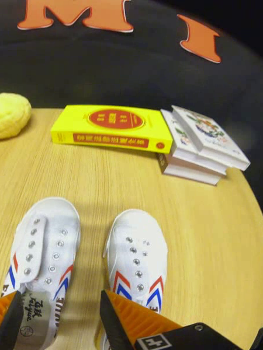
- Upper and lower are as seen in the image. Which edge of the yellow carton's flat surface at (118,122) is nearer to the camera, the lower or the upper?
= lower
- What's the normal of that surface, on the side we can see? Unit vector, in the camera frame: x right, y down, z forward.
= x=0.13, y=-0.69, z=-0.71
